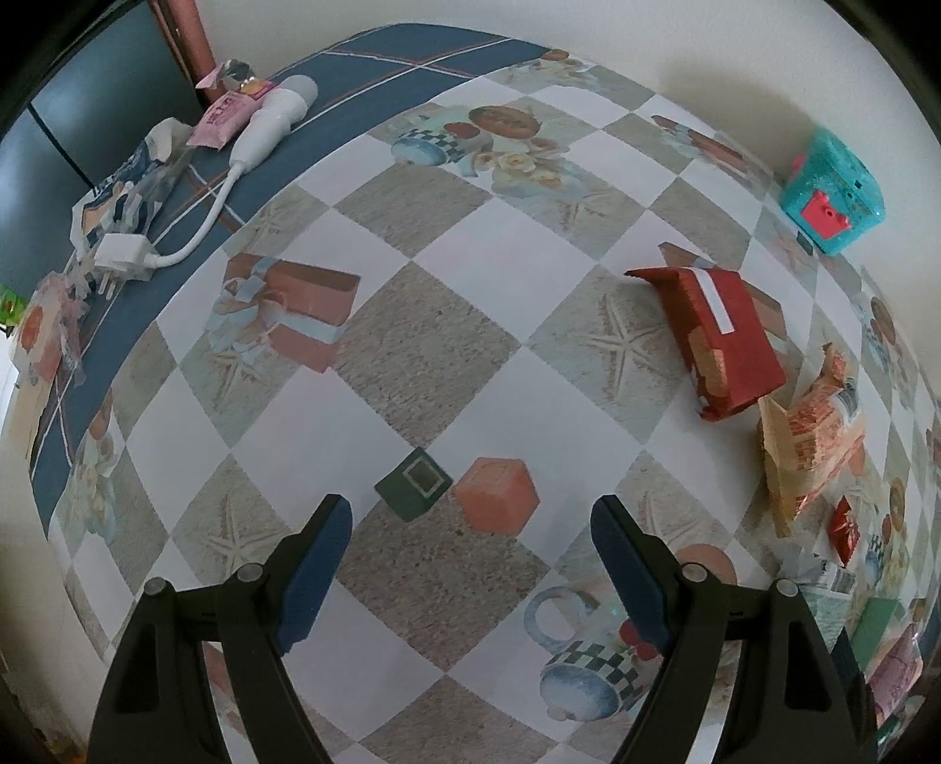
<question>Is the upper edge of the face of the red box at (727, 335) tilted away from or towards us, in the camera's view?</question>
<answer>Away from us.</answer>
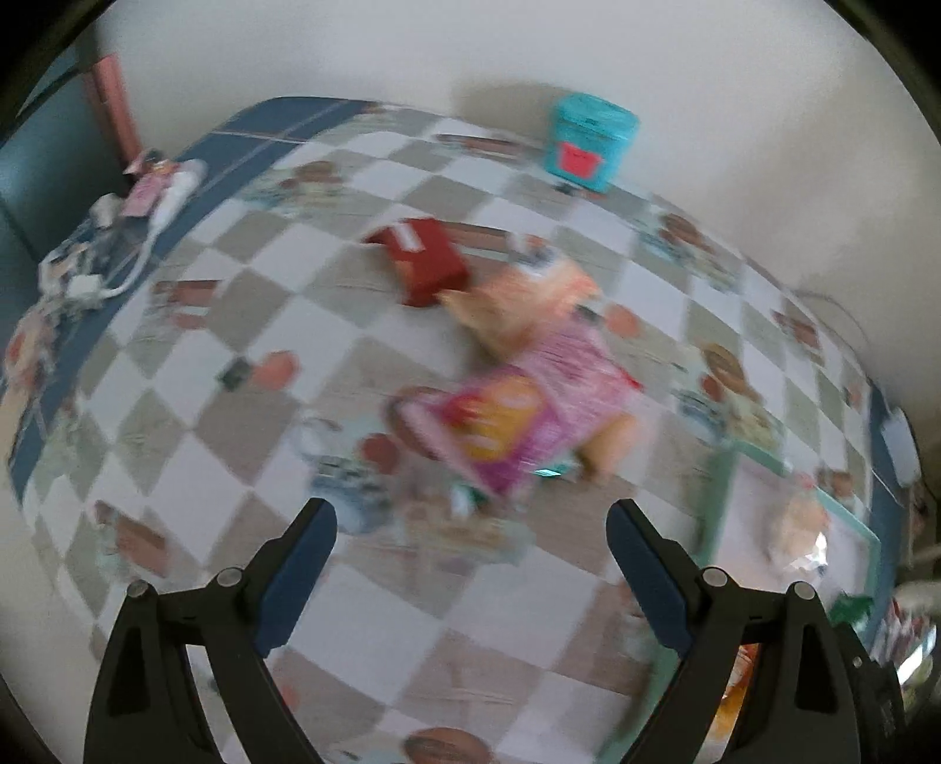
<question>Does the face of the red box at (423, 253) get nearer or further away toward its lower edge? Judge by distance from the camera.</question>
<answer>Nearer.</answer>
